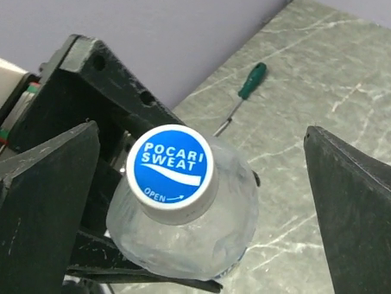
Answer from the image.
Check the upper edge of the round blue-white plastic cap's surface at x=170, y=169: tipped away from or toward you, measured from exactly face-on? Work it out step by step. Normal (right, down, forward): (0.00, -0.27, -0.96)
Result: away from me
